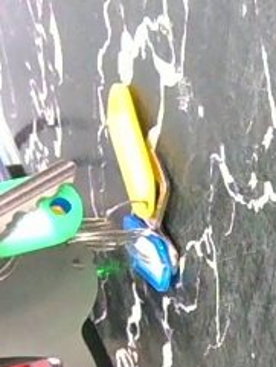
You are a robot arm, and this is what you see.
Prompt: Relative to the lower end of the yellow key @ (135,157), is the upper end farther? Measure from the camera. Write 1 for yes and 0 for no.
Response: 1

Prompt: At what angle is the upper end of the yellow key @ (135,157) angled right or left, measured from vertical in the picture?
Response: Left by 19 deg

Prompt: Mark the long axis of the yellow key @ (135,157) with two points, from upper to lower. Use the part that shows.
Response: (111,85) and (158,223)

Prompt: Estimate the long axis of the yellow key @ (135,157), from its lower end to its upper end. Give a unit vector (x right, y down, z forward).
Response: [-0.28, -0.92, 0.26]

